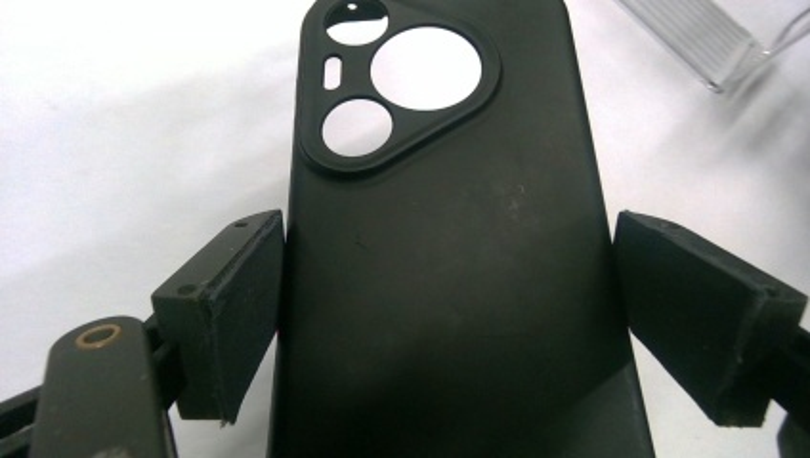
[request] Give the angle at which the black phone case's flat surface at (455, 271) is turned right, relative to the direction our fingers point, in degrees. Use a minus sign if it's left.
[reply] -4
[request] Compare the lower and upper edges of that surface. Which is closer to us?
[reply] lower
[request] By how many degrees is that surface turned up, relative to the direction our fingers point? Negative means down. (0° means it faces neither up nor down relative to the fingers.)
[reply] 37
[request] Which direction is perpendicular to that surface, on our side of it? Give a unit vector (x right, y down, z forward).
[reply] x=-0.06, y=-0.33, z=-0.94
